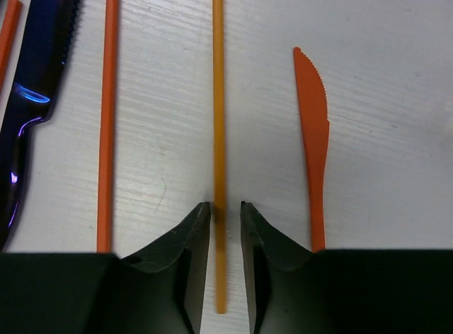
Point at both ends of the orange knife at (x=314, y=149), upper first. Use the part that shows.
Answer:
(x=308, y=45) and (x=319, y=251)
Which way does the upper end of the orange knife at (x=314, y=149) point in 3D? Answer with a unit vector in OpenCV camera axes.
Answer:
x=-0.13, y=-0.96, z=-0.26
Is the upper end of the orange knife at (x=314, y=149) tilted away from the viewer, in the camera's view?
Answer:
no
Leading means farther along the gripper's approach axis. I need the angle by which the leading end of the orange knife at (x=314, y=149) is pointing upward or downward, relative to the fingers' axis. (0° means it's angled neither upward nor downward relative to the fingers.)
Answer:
57 degrees up
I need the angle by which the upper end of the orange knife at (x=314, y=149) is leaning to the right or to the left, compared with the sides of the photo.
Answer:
3 degrees left
